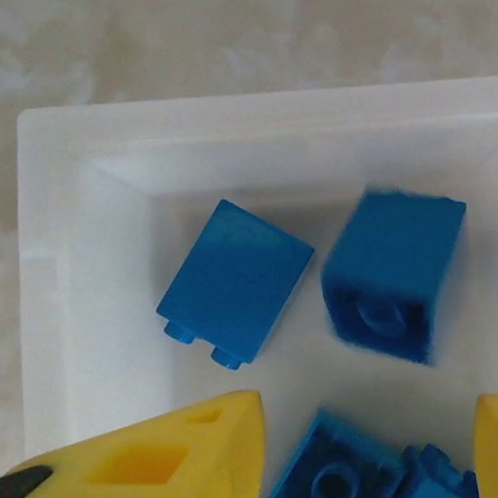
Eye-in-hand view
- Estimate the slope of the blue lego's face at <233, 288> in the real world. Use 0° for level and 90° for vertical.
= 2 deg
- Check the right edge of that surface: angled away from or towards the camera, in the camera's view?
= Towards
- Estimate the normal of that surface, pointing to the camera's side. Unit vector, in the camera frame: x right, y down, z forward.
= x=-0.15, y=-0.09, z=-0.98
